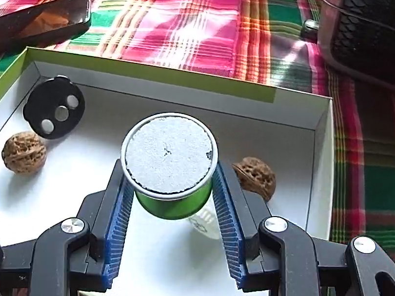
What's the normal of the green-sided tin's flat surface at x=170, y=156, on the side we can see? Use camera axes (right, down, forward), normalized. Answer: x=0.02, y=-0.45, z=-0.89
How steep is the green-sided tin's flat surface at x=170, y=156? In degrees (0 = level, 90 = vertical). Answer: 5 degrees
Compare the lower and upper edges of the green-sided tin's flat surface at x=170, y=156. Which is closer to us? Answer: the lower edge
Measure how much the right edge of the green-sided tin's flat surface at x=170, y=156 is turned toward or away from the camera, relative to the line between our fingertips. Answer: 4 degrees toward the camera
